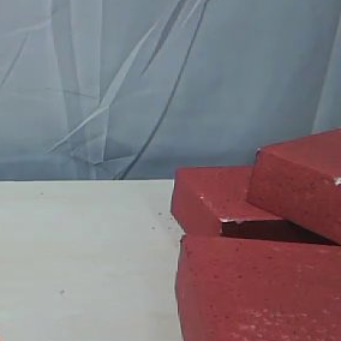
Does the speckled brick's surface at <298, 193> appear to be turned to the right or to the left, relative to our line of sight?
Left.
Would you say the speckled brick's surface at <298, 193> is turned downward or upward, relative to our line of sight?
Down.
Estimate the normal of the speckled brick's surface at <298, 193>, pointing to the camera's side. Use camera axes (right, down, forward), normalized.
(-0.76, 0.19, -0.63)
